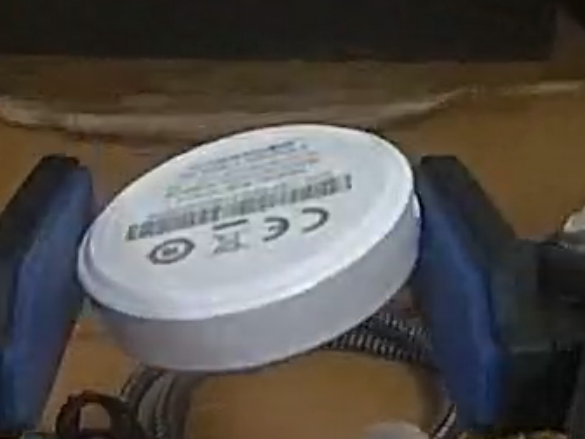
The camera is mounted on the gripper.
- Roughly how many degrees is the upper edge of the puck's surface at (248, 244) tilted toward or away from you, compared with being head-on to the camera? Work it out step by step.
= Normal (right, down, forward): [-0.21, -0.79, -0.57]
Result: Away by 53 degrees.
